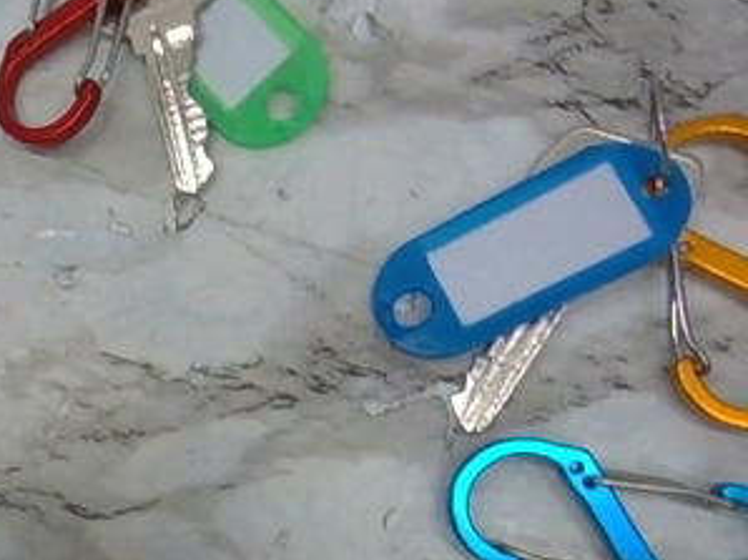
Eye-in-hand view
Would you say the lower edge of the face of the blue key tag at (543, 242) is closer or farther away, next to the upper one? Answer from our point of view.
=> closer
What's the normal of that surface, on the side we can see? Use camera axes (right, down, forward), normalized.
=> [-0.08, -0.29, -0.95]
